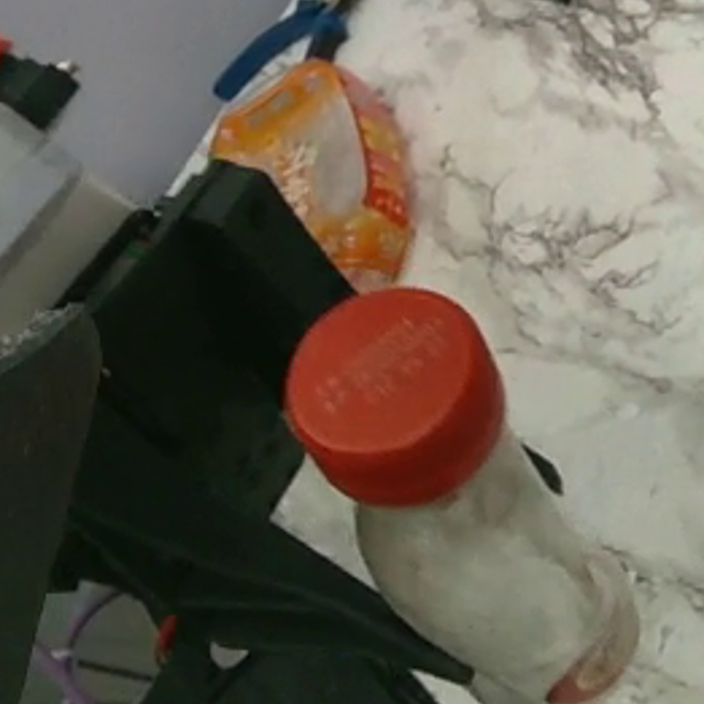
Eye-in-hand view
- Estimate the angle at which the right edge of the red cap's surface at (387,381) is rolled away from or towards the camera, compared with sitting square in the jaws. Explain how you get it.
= Normal (right, down, forward): x=-0.30, y=-0.50, z=-0.81
Line between the fingertips: x=1.00, y=-0.01, z=-0.10
Result: 12° towards
